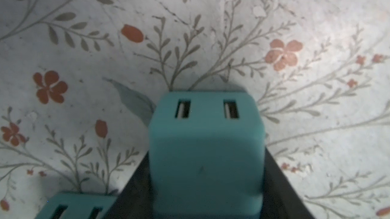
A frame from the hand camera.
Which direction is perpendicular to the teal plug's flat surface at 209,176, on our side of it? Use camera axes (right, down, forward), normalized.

[-0.07, 0.46, -0.89]

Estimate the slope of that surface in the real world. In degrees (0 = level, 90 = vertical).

8 degrees

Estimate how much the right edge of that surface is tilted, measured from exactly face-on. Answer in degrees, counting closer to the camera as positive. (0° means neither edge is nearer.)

0

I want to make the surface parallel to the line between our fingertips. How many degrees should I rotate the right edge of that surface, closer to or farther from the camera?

Turn it farther from the camera by 2 degrees

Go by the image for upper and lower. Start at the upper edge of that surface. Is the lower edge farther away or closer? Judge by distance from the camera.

Farther away

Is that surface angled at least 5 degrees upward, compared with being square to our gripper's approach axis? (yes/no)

Yes

